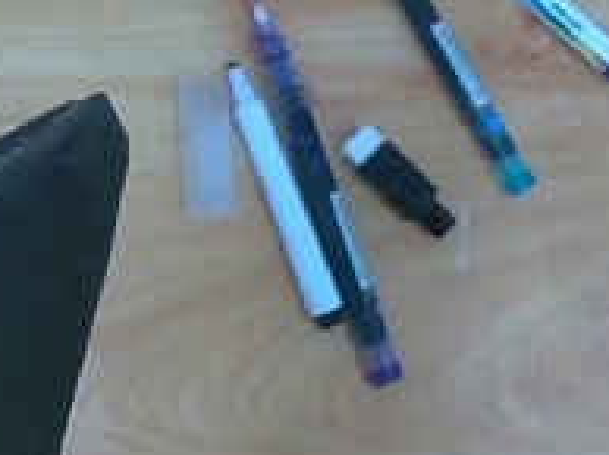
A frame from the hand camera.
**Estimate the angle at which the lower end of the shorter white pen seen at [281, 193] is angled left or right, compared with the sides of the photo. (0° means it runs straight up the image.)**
Right by 21°

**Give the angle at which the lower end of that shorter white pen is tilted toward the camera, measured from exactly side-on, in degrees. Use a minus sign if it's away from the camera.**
6

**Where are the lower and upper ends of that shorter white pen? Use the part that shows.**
[331, 326] and [232, 63]

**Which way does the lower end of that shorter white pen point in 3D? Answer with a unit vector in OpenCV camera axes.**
x=0.36, y=0.93, z=-0.07

